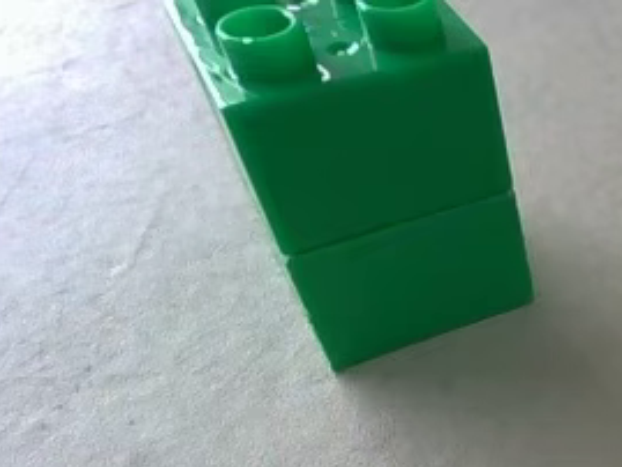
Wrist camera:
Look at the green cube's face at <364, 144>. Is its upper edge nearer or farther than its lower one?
Nearer.

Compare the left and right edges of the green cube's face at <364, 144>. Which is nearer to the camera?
Left.

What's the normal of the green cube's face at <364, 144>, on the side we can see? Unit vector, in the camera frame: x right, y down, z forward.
[0.21, 0.50, -0.84]

